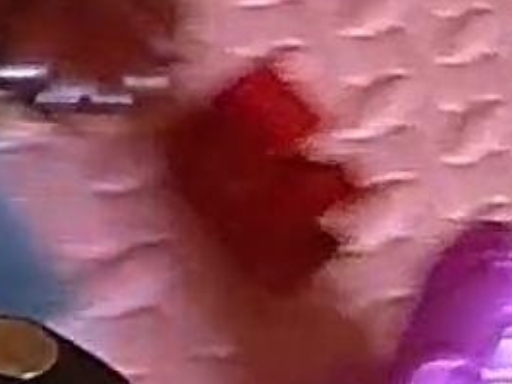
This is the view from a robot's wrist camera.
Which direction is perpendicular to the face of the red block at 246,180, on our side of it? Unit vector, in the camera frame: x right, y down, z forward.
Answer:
x=-0.62, y=0.36, z=-0.70
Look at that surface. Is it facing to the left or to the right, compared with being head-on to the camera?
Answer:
left
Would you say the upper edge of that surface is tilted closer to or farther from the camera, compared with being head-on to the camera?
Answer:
closer
